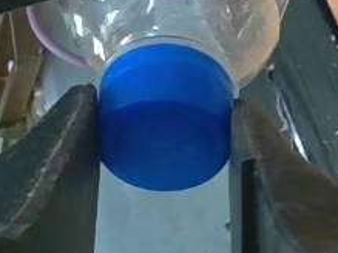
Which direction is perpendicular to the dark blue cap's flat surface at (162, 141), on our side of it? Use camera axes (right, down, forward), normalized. x=-0.02, y=0.52, z=-0.85
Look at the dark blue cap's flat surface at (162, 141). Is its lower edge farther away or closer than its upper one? farther away
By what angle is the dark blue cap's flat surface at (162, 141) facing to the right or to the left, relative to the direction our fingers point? 1 degree to the right
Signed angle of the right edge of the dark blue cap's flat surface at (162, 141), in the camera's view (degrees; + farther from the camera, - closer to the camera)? -2
